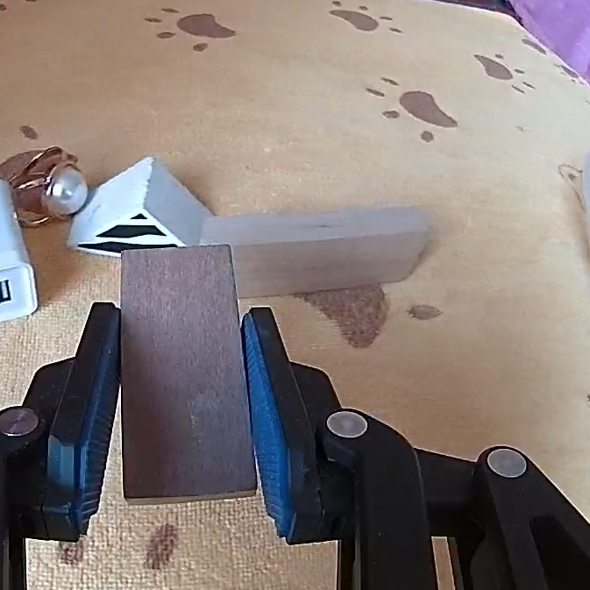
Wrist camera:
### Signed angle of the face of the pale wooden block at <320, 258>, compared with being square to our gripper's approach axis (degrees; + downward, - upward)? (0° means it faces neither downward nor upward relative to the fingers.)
23

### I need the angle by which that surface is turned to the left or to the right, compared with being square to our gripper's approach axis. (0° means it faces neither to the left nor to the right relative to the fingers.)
10 degrees right

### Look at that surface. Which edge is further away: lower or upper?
Lower

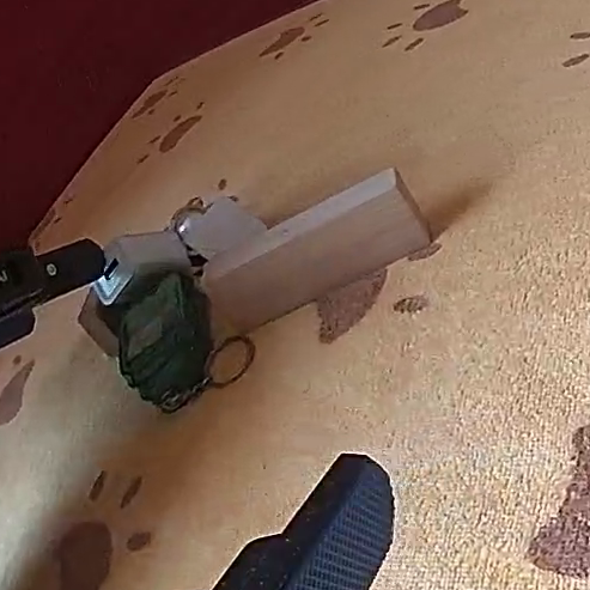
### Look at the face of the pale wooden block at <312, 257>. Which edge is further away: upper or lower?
Lower

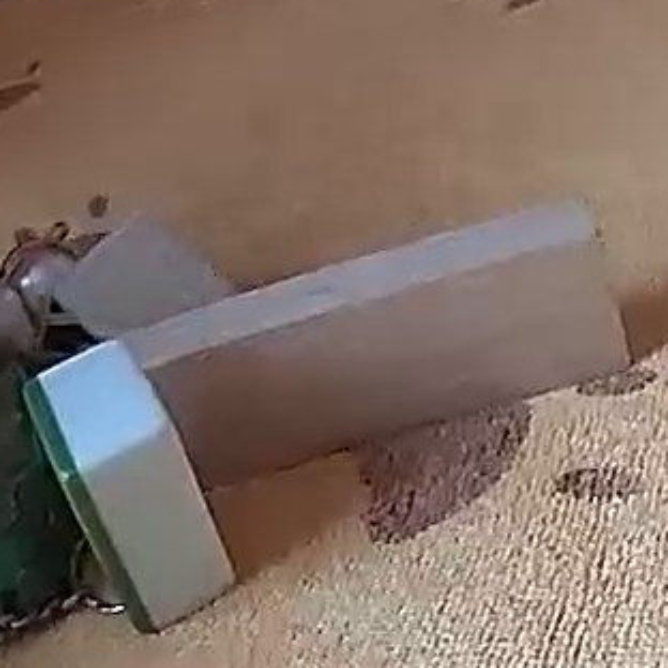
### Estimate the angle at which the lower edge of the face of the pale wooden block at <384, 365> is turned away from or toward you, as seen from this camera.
32 degrees away

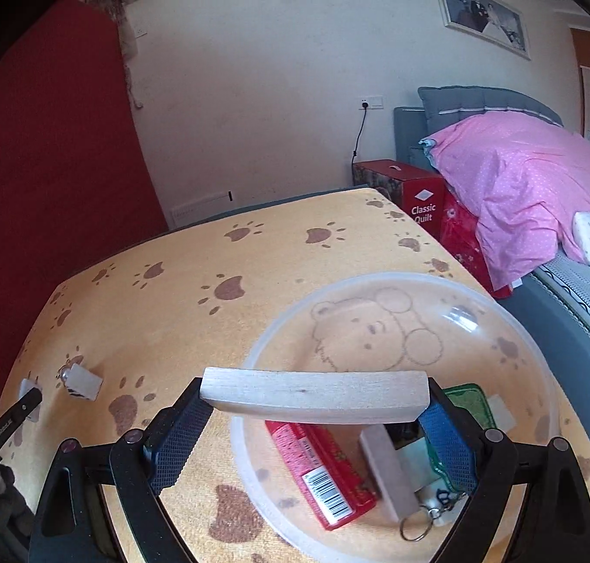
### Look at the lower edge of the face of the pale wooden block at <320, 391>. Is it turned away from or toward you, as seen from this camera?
Toward

